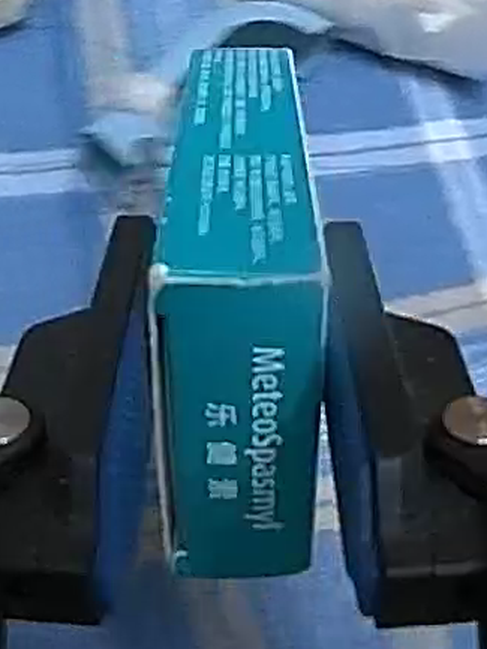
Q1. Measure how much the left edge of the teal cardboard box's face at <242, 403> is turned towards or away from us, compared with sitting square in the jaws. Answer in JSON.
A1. {"direction": "towards", "degrees": 2}

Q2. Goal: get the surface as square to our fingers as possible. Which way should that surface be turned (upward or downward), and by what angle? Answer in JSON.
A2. {"turn": "down", "degrees": 6}

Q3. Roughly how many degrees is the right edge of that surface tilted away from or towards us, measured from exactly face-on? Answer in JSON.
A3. {"direction": "away", "degrees": 2}

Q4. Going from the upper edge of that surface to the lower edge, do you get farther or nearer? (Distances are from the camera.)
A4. farther

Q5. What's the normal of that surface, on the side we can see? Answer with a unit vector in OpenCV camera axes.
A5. [0.04, 0.49, -0.87]

